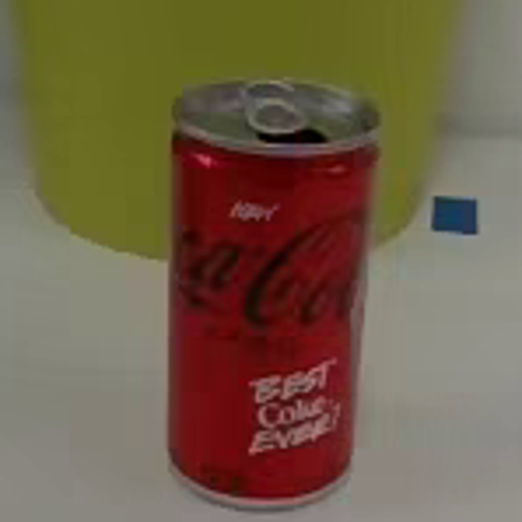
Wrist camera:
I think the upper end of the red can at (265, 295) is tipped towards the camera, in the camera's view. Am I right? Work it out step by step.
Ends: upper (278, 81); lower (253, 506)
Axis, lower to upper (right, down, forward): [0.05, -0.91, -0.41]
Result: Yes
